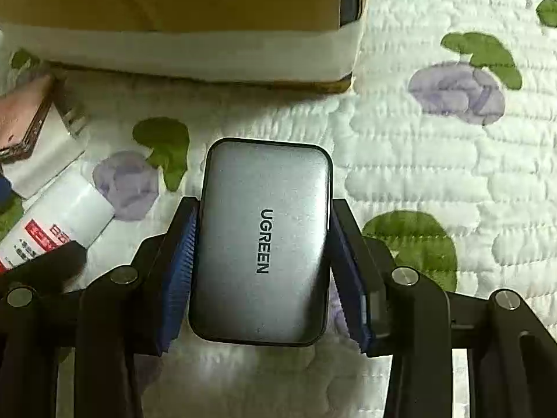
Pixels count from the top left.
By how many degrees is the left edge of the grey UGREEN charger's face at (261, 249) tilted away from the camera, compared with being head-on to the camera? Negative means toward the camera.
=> 2
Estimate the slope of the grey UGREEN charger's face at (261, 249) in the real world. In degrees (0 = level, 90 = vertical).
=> 11°.
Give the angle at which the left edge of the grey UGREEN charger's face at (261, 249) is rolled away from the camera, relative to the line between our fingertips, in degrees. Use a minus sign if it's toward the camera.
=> 2
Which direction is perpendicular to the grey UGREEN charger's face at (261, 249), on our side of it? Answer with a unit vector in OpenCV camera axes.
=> [0.00, -0.21, -0.98]
